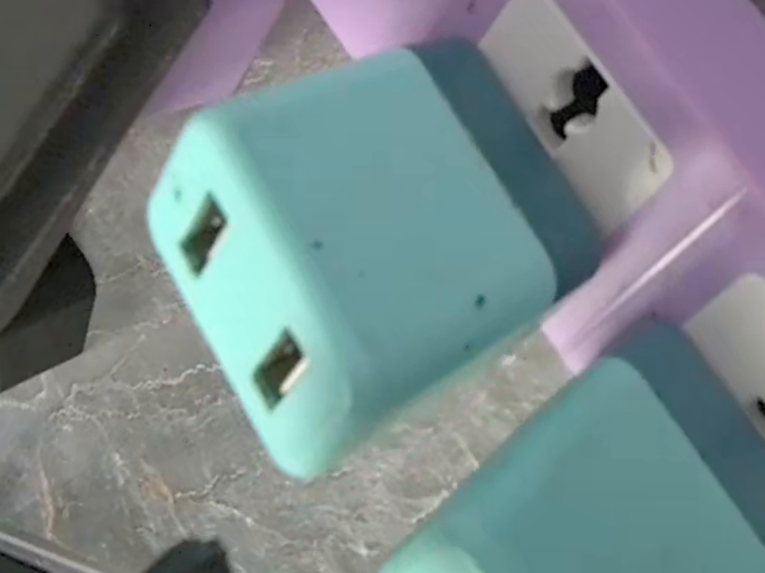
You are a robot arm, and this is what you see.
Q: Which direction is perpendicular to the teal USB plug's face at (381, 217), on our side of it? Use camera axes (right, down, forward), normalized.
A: [0.35, -0.36, -0.86]
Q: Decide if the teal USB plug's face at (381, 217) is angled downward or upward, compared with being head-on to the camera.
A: up
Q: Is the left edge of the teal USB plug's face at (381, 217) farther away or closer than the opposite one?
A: closer
